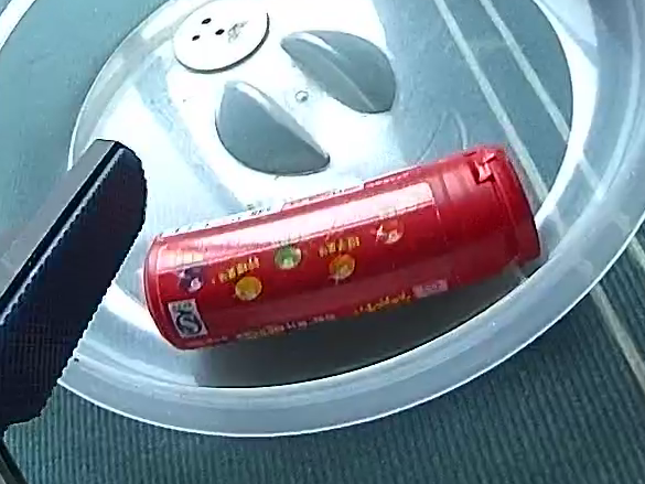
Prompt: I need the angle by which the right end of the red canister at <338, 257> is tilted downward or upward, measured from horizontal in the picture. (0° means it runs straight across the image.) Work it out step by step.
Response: Ends: right <525, 193>; left <147, 305>
Result: Up by 17 degrees.

